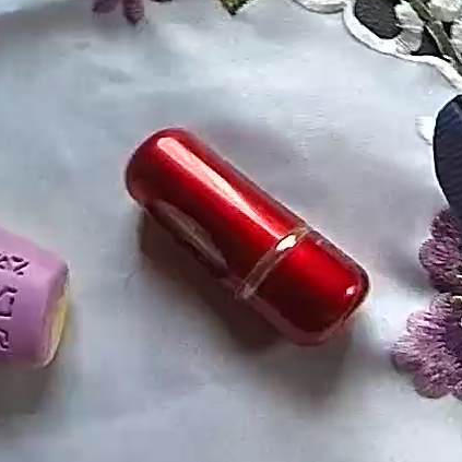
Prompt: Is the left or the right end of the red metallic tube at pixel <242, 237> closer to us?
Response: right

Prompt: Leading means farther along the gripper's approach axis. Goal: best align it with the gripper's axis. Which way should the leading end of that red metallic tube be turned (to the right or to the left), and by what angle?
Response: turn it right by 47°

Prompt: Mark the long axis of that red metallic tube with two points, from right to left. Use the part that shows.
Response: <348, 323> and <139, 145>

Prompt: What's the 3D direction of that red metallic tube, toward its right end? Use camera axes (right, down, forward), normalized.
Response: [0.72, 0.65, -0.26]

